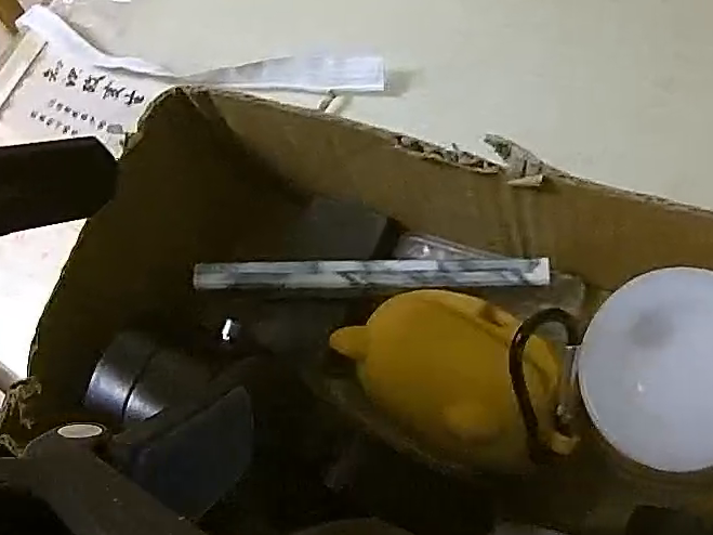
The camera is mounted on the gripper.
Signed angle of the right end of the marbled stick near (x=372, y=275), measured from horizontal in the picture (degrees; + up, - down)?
1
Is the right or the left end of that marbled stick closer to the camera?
The right end
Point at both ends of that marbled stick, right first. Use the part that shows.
(x=554, y=269) and (x=191, y=278)
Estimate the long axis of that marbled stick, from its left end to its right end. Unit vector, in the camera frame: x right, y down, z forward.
[0.98, -0.03, -0.18]
